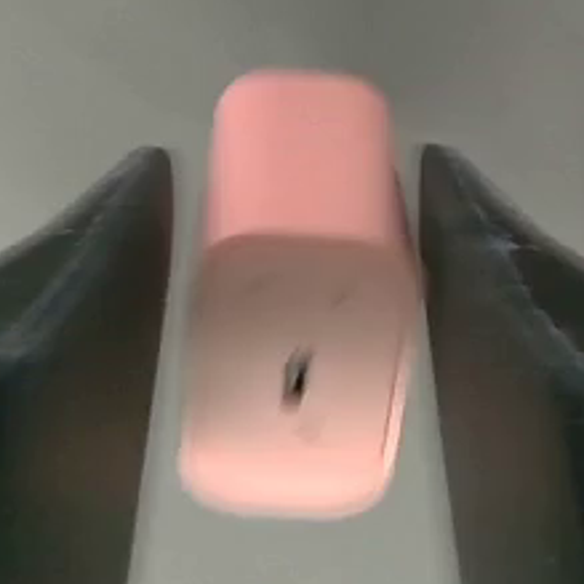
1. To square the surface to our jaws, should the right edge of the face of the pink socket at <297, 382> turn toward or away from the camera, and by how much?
turn it 2 deg toward the camera
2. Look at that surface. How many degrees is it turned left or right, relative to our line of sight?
1 deg right
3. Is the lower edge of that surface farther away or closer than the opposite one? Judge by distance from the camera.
farther away
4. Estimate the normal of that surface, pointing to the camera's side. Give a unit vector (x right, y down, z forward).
(0.02, 0.46, -0.89)
